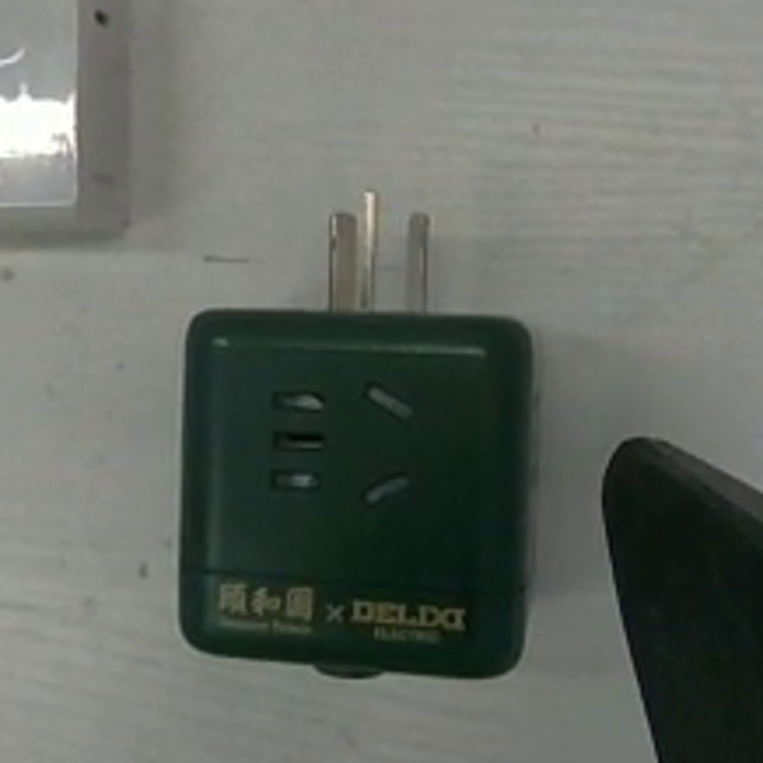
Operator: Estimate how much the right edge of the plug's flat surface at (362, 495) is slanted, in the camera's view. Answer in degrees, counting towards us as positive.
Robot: 10
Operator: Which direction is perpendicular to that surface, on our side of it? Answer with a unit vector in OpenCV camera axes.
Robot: [-0.16, 0.01, -0.99]
